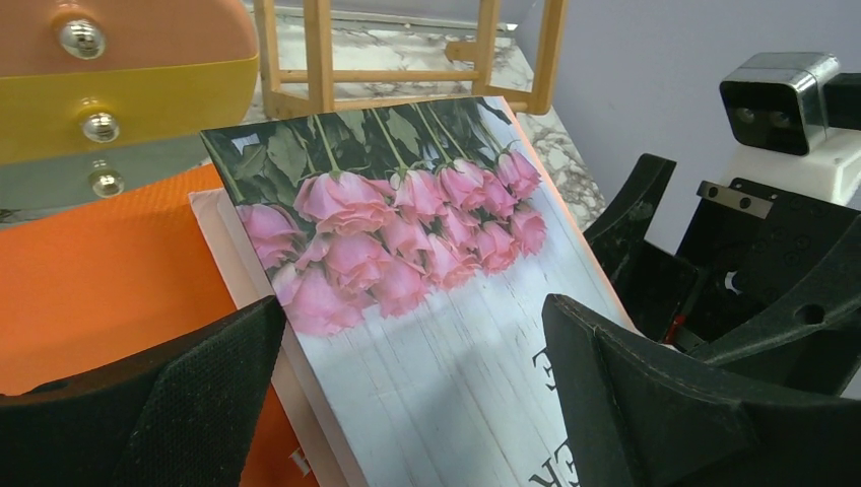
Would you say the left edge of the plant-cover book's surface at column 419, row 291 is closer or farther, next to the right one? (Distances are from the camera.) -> closer
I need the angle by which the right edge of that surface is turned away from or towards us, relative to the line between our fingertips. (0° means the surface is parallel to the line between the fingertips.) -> away from us by 31°
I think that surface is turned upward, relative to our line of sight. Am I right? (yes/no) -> yes
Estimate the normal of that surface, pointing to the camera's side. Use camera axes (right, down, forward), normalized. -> x=0.52, y=-0.40, z=-0.76
